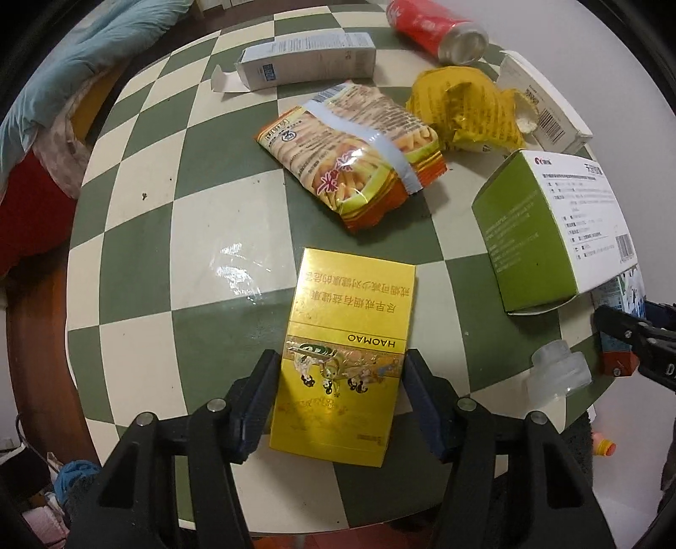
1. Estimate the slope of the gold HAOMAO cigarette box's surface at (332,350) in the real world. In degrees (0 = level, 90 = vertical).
5°.
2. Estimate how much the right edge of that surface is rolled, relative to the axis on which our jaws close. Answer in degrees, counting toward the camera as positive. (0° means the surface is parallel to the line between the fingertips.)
2
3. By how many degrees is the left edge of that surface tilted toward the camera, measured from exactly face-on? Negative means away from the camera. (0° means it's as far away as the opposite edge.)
-3
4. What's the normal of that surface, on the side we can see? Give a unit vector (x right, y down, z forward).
[-0.03, -0.26, -0.96]
